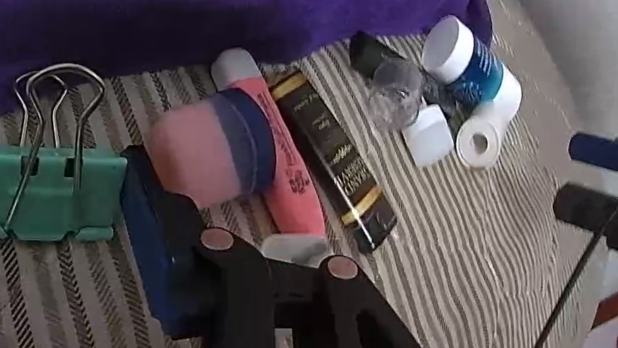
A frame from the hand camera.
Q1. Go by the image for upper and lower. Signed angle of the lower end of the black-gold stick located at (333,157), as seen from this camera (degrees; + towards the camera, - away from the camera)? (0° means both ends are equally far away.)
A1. -4

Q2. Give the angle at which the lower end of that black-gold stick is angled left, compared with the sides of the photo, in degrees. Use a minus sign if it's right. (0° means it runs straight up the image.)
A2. -32

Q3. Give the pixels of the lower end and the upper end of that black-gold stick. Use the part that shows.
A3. (383,244) and (275,73)

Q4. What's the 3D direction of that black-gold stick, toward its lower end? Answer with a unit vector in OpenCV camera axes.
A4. [0.56, 0.82, 0.06]

